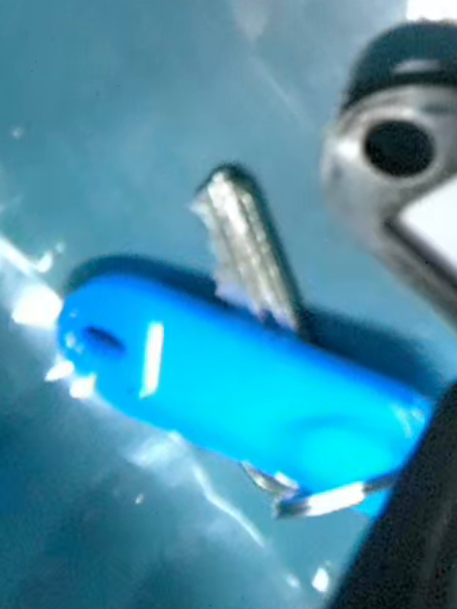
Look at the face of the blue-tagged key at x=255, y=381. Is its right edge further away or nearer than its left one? Nearer.
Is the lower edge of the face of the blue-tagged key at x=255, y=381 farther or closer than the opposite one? Farther.
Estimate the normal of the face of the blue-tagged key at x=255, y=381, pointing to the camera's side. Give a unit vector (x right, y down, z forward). [-0.39, 0.65, -0.66]
